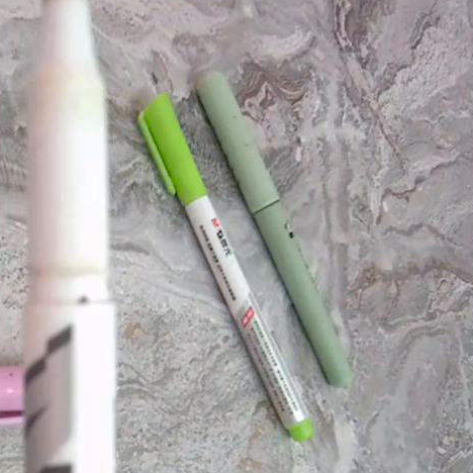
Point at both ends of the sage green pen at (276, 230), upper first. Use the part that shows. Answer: (206, 73) and (345, 385)
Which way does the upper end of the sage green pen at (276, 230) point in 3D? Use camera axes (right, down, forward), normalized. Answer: (-0.44, -0.90, -0.01)
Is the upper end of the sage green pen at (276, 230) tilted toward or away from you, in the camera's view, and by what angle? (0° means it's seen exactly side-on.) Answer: Toward by 2°
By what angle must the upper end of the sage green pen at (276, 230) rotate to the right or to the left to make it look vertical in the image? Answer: Turn it right by 24°
